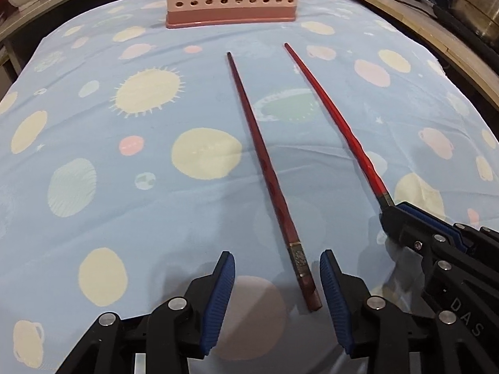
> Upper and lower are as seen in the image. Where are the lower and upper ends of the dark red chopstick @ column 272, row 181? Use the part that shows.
column 316, row 310 and column 228, row 52
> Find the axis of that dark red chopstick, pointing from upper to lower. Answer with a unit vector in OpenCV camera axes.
x=0.24, y=0.85, z=-0.48
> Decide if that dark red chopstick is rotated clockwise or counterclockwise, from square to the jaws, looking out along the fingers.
counterclockwise
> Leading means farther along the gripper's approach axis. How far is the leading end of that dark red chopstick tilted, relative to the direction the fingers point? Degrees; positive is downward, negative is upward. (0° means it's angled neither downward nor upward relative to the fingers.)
-48
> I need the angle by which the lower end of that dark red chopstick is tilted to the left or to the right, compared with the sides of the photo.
19° to the right
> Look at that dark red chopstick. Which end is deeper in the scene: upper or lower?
the upper end
